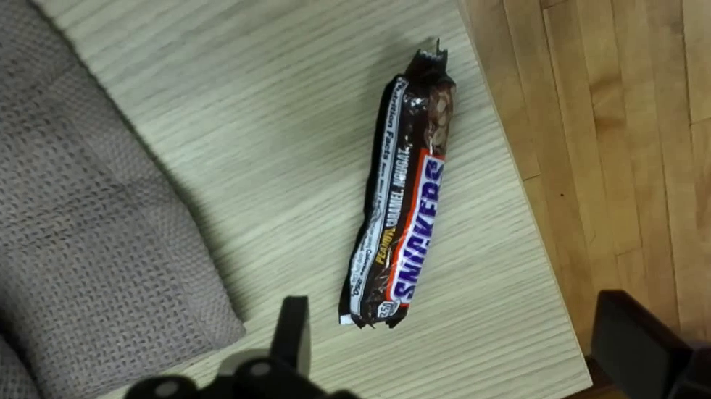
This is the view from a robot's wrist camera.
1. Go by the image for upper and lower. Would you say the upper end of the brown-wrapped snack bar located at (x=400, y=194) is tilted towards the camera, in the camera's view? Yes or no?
Yes
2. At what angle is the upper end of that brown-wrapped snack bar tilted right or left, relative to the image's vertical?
Right by 12°
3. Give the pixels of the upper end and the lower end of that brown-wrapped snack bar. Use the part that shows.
(x=432, y=47) and (x=370, y=330)
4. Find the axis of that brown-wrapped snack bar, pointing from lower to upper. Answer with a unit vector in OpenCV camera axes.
(0.16, -0.92, -0.35)
